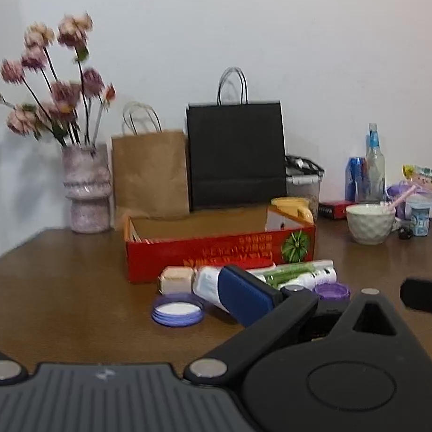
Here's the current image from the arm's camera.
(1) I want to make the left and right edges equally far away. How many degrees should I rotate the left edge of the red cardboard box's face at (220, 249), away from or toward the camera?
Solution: Turn it 15 degrees away from the camera.
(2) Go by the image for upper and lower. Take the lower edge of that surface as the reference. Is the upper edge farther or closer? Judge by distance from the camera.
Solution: Closer.
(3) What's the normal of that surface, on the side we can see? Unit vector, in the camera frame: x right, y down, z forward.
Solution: x=0.23, y=0.21, z=-0.95
